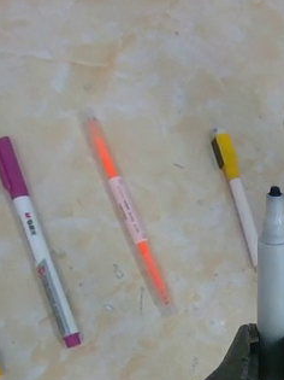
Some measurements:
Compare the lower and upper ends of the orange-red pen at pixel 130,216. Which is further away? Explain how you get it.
Ends: upper 88,116; lower 170,307
Axis, lower to upper (right, down, forward): (-0.36, -0.89, 0.27)
Result: the upper end
